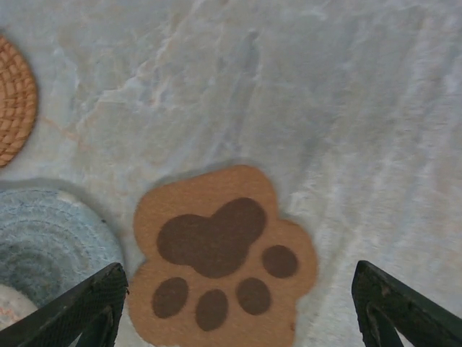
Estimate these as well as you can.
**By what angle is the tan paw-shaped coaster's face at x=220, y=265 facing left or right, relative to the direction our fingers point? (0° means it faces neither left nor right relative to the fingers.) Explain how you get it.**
Normal (right, down, forward): (0.12, -0.11, -0.99)
Fingers: (0.02, -0.44, 0.90)
Result: right by 10 deg

